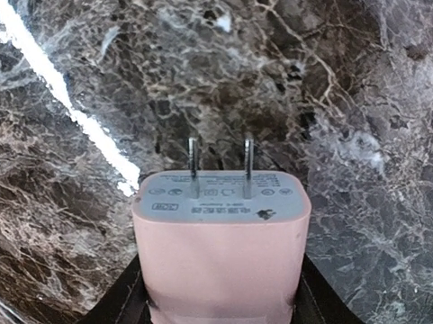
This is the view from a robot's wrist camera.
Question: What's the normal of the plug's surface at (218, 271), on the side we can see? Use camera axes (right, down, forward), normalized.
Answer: x=-0.05, y=0.35, z=-0.93

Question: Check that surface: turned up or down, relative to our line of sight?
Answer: down

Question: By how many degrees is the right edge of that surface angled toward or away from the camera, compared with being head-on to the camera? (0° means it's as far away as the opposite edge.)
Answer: 3 degrees toward the camera

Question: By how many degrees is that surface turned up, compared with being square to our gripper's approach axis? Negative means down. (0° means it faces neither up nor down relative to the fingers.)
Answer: 15

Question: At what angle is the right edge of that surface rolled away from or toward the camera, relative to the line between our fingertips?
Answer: 2 degrees toward the camera

